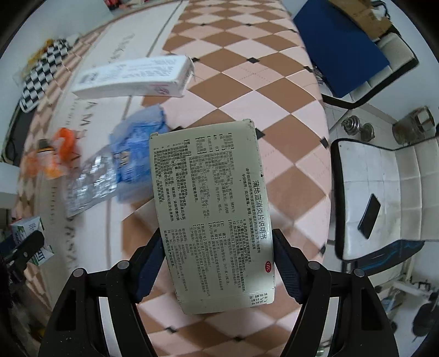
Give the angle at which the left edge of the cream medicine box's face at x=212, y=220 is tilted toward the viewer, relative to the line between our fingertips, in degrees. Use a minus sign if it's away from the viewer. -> -1
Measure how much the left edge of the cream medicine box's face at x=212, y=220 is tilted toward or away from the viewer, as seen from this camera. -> 2 degrees away from the viewer.
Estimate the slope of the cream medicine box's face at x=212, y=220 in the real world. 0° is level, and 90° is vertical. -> 6 degrees.
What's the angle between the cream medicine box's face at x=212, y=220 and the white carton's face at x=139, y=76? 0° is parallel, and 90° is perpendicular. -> 5 degrees.
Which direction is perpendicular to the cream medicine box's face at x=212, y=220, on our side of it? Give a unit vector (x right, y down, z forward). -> x=0.00, y=-0.09, z=-1.00
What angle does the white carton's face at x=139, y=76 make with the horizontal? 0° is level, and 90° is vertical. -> 1 degree.
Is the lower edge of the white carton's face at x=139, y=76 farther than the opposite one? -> No.
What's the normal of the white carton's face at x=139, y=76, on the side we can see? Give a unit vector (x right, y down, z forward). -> x=-0.06, y=-0.15, z=-0.99
